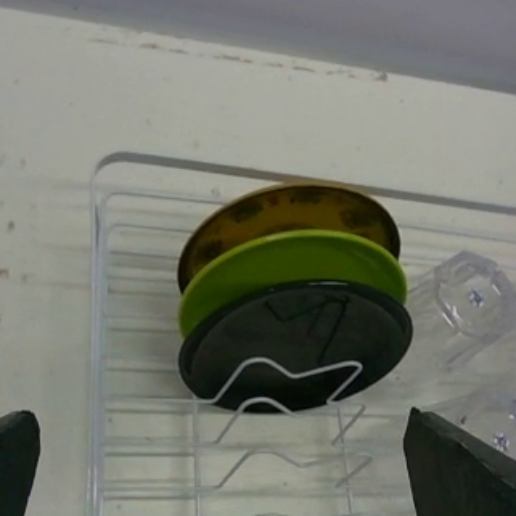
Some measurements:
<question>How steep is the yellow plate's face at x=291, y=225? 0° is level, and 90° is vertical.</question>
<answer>53 deg</answer>
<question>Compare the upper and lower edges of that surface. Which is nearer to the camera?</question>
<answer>Upper</answer>
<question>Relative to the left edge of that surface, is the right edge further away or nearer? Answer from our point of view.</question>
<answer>Further away</answer>
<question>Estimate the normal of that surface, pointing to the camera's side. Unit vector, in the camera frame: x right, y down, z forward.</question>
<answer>(0.20, 0.42, -0.89)</answer>
